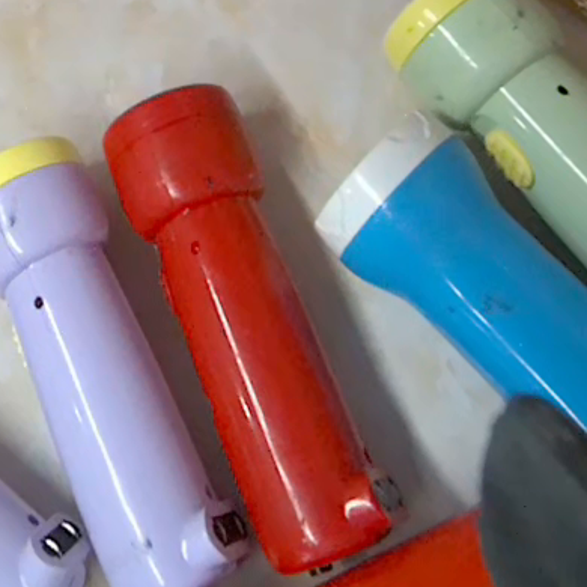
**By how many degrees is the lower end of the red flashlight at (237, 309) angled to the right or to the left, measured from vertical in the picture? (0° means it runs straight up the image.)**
To the right by 21°.

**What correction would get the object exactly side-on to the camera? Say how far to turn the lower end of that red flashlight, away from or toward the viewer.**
Turn it away from the viewer by 9°.

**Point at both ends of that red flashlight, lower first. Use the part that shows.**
(333, 562) and (156, 96)

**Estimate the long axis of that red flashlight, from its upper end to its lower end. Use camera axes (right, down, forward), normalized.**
[0.37, 0.91, -0.15]

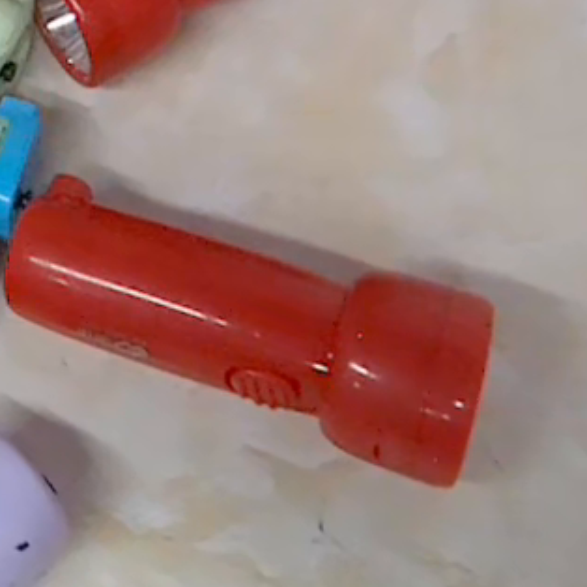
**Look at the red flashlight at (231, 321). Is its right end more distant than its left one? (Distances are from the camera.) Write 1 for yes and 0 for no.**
0

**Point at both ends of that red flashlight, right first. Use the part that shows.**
(479, 409) and (11, 242)

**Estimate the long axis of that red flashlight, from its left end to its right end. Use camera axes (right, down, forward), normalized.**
[0.95, 0.29, -0.12]

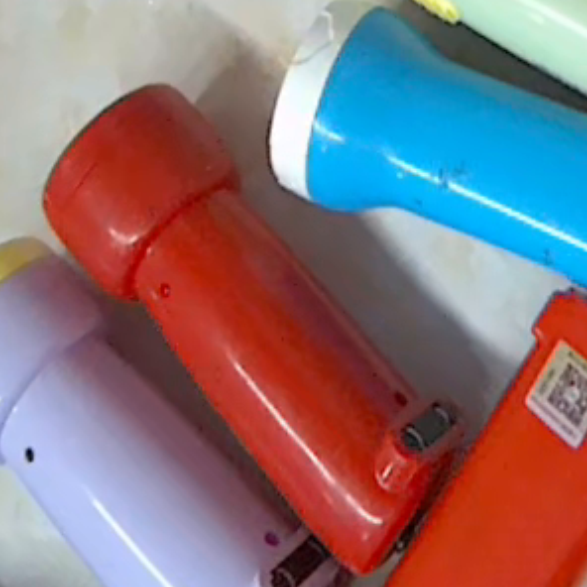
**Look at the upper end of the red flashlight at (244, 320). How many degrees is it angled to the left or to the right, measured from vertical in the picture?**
To the left by 39°.

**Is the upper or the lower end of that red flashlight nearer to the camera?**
The lower end.

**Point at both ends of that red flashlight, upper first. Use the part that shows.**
(89, 124) and (411, 528)

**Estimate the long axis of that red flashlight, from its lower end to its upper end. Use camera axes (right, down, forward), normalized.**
[-0.67, -0.70, 0.26]

